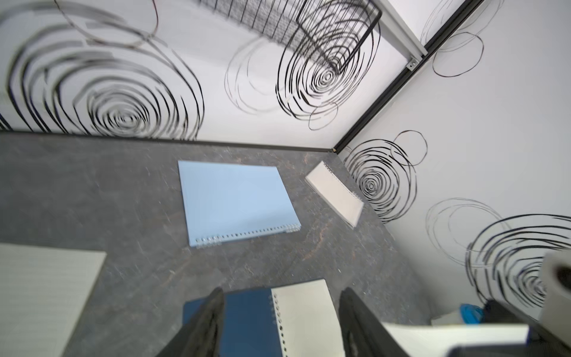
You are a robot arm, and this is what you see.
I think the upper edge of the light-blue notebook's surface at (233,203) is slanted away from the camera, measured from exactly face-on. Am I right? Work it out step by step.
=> Normal (right, down, forward): [0.51, -0.61, -0.61]
Result: Yep.
